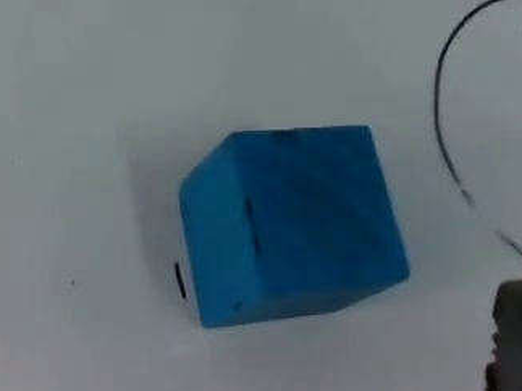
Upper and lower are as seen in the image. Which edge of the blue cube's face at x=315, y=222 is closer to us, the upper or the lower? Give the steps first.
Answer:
Normal (right, down, forward): [0.35, -0.37, -0.86]
Result: the lower edge
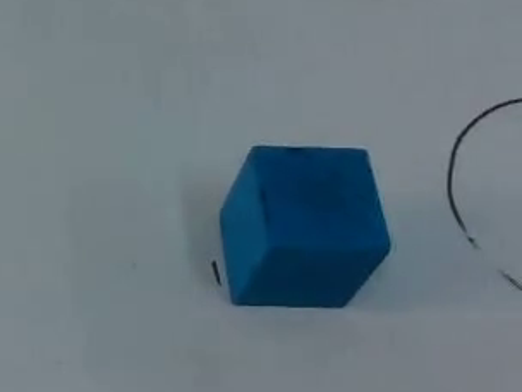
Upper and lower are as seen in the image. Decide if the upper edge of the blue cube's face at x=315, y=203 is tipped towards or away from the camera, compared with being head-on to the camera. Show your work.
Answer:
Normal (right, down, forward): [0.27, -0.57, -0.78]
Result: away from the camera
